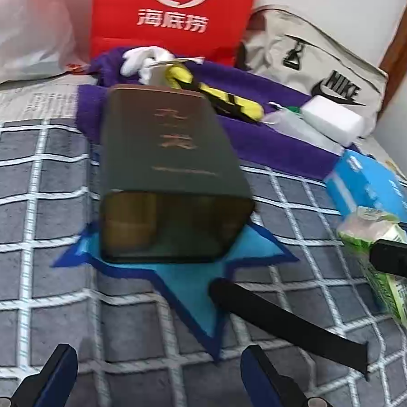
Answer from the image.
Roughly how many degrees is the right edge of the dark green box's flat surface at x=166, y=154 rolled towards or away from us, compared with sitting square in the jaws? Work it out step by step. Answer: Normal (right, down, forward): x=0.28, y=-0.66, z=-0.70
Line between the fingertips: x=0.99, y=0.03, z=0.17
Result: away by 8°
